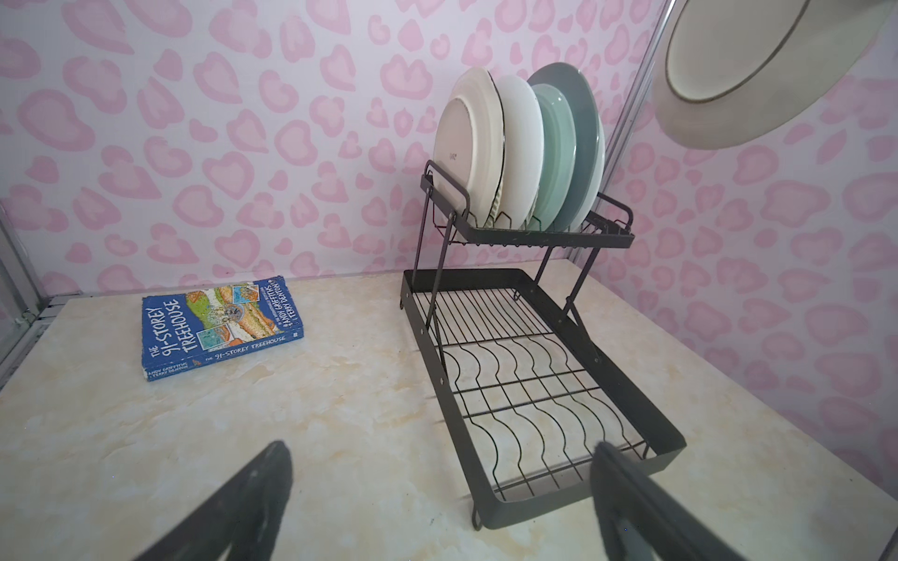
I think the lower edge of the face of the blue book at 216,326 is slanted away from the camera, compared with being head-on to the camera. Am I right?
No.
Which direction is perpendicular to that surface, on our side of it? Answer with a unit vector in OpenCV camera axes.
x=0.24, y=-0.79, z=-0.56
